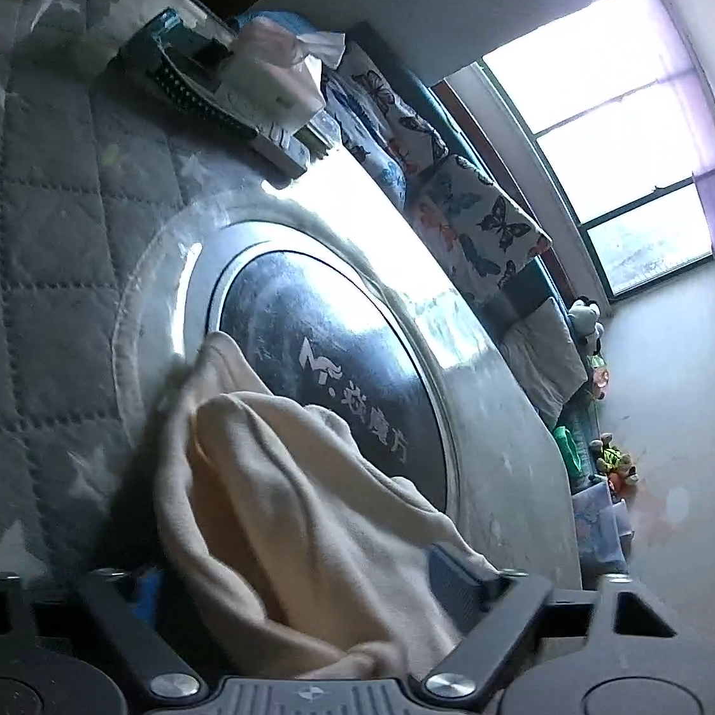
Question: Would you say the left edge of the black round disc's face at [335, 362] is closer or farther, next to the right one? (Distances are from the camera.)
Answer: Closer

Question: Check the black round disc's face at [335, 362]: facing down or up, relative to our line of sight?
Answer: Up

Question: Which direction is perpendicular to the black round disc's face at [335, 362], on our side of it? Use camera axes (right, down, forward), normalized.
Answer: [0.79, -0.40, -0.47]

